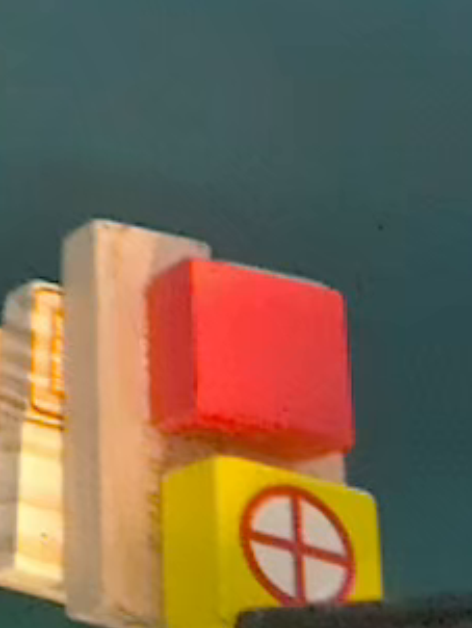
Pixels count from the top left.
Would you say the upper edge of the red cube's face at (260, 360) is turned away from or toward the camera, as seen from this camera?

Away from the camera

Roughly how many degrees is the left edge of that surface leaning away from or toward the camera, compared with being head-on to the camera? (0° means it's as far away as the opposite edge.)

Toward the camera by 38°

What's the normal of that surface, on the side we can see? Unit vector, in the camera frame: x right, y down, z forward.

(0.58, -0.26, -0.77)

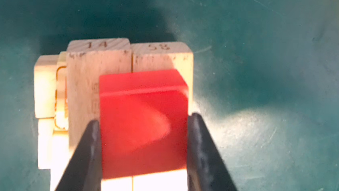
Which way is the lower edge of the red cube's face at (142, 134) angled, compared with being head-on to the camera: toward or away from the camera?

Away from the camera

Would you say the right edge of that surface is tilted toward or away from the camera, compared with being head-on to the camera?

Away from the camera

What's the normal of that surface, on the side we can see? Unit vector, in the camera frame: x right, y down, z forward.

(0.22, 0.38, -0.90)

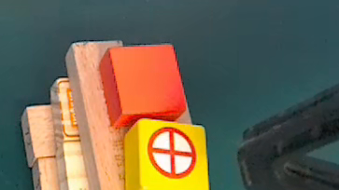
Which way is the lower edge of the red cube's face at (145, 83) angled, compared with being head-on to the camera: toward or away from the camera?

Toward the camera

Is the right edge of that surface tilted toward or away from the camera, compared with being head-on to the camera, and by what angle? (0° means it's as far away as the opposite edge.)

Away from the camera by 24°

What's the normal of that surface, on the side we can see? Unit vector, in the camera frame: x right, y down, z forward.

(0.40, -0.42, -0.81)

